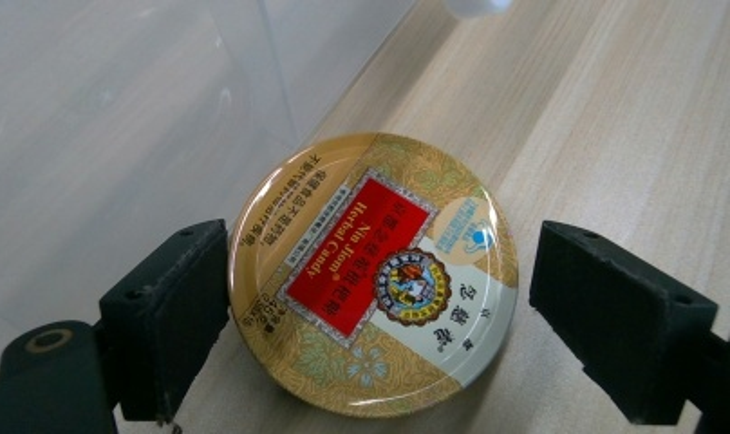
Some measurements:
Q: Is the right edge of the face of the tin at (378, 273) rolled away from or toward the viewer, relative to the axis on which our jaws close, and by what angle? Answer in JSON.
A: {"direction": "toward", "degrees": 1}
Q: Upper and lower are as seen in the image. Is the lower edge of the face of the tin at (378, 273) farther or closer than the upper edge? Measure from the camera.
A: closer
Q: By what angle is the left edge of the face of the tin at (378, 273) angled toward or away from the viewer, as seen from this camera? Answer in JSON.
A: {"direction": "toward", "degrees": 3}
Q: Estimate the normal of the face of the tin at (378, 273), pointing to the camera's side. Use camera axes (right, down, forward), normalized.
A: (0.02, -0.34, -0.94)
